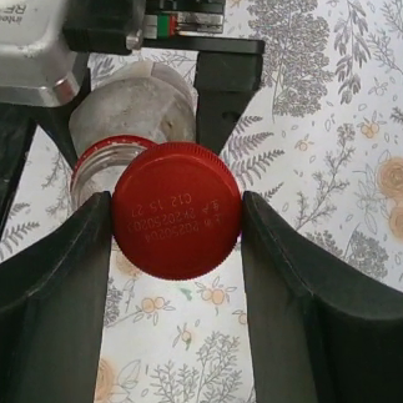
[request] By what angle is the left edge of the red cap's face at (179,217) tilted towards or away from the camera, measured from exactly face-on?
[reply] 3 deg away.
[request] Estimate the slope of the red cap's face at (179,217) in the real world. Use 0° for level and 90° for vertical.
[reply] 25 deg.
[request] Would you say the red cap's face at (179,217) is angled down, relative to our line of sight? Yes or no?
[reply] Yes.
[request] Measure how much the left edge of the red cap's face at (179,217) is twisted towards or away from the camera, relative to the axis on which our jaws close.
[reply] 2 deg away.
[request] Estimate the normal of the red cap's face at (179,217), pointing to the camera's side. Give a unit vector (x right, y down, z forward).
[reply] (0.00, 0.35, -0.94)
